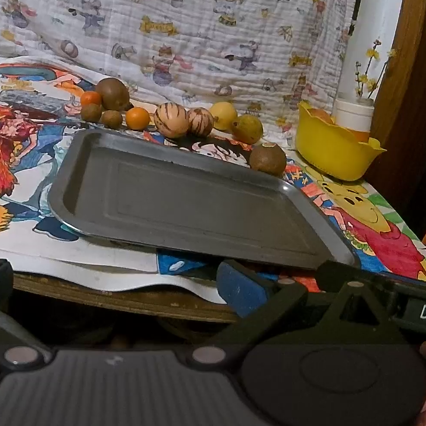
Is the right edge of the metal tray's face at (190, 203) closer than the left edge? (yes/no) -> No.
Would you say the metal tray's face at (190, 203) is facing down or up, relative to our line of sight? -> Up.
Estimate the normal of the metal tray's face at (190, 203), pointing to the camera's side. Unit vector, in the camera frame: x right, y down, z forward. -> (0.37, -0.80, -0.47)
